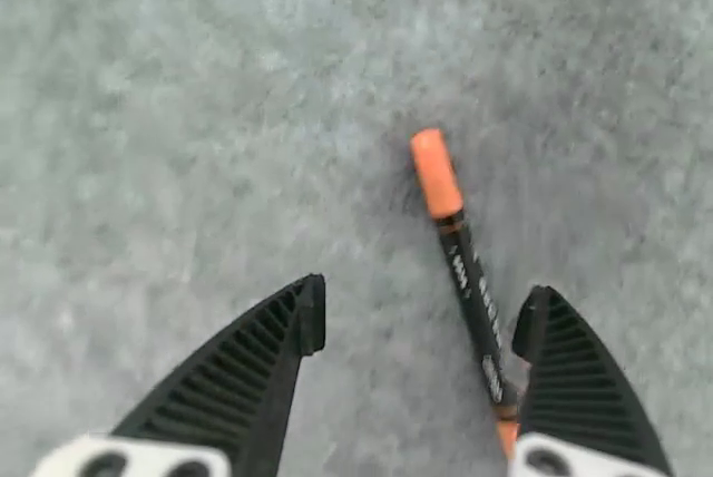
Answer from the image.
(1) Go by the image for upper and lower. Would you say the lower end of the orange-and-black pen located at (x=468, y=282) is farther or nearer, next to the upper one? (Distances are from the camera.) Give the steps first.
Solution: Ends: lower (x=518, y=455); upper (x=424, y=130)
Axis, upper to lower (right, down, forward): x=0.31, y=0.92, z=0.25
Result: farther
